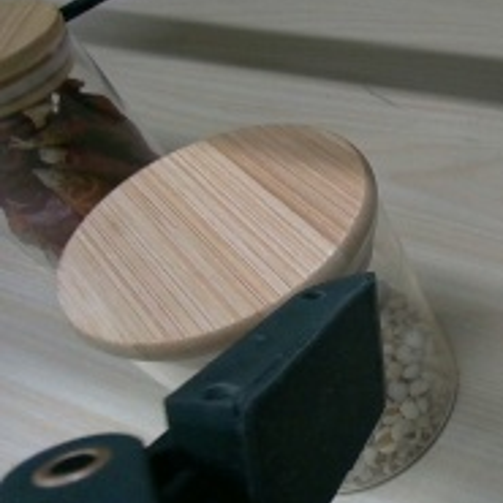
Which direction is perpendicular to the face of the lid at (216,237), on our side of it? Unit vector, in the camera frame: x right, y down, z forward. x=-0.44, y=-0.66, z=-0.61
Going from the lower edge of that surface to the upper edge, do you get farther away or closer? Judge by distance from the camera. Farther away
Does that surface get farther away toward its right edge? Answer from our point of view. No
